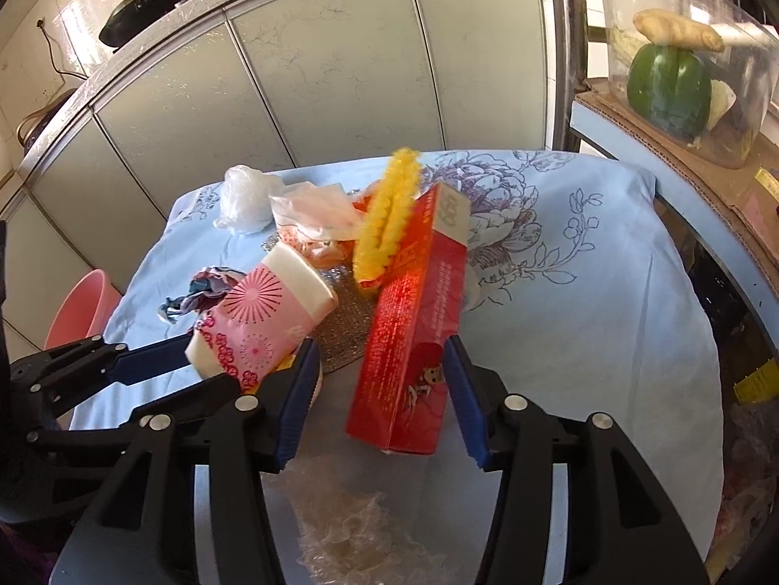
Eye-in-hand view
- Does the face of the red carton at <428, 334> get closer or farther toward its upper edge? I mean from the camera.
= farther
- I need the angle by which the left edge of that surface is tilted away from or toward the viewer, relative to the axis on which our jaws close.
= toward by 24°
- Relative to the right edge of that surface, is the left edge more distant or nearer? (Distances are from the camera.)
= nearer
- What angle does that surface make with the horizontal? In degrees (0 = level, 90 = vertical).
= 41°
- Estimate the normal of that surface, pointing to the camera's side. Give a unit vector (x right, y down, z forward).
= [0.43, -0.26, -0.87]
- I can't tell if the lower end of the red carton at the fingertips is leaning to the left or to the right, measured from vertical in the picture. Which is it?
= left
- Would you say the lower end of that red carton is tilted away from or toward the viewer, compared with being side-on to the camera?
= toward
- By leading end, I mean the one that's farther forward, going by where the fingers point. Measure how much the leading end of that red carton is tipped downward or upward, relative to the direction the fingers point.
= up by 50°
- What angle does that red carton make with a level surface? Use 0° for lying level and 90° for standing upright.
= 8°
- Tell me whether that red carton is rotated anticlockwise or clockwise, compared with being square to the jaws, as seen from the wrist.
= clockwise
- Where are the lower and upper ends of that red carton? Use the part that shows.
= <381, 449> and <447, 184>
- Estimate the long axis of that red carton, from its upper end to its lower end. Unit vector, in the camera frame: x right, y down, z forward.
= [-0.26, 0.90, -0.34]
